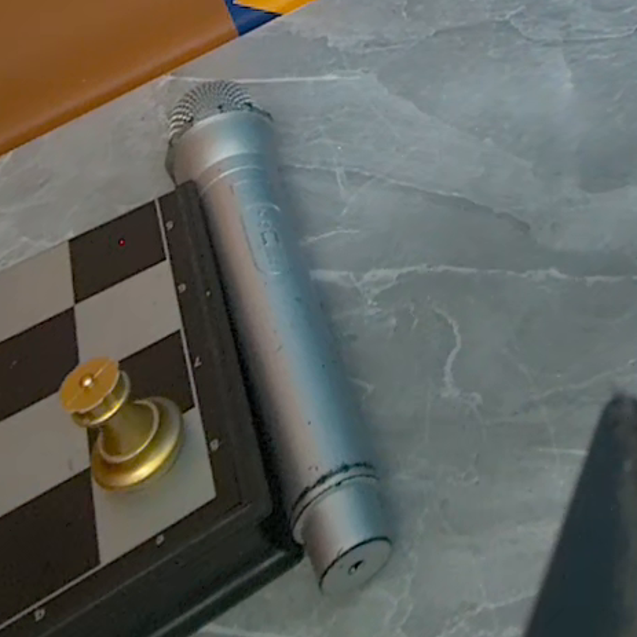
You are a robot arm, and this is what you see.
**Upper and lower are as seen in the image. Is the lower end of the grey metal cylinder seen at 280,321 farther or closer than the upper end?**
Closer

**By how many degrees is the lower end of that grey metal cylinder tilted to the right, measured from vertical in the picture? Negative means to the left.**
16

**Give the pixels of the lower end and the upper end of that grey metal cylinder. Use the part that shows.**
358,585 and 209,82

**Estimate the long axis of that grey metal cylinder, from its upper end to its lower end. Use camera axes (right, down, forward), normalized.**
[0.31, 0.76, -0.57]

